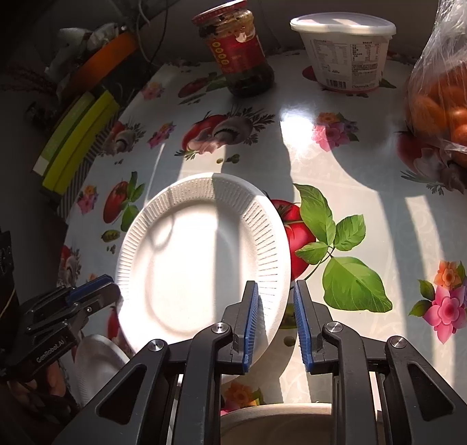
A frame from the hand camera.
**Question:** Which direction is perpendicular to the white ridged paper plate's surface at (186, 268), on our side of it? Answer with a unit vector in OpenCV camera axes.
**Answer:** (-0.41, -0.41, -0.81)

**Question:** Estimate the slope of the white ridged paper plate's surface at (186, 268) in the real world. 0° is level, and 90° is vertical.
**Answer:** 2°

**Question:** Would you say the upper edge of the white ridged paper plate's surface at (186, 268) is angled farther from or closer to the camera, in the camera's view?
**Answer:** farther

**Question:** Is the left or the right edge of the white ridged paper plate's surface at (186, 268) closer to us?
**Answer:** right

